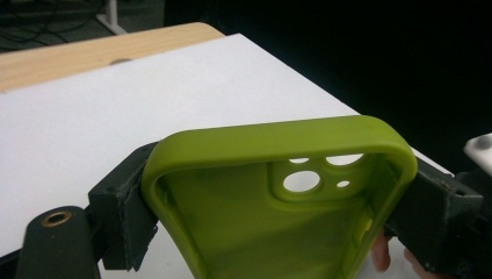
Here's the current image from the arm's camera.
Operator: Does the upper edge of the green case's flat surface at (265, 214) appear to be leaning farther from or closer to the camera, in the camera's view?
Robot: closer to the camera
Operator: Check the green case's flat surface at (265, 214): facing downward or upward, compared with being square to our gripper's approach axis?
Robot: downward
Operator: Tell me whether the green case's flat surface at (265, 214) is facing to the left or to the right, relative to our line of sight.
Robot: to the right
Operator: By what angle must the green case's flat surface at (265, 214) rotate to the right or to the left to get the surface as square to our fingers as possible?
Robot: turn it 4° to the left
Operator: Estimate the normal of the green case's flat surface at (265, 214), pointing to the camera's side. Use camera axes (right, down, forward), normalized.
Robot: [0.07, 0.60, -0.80]
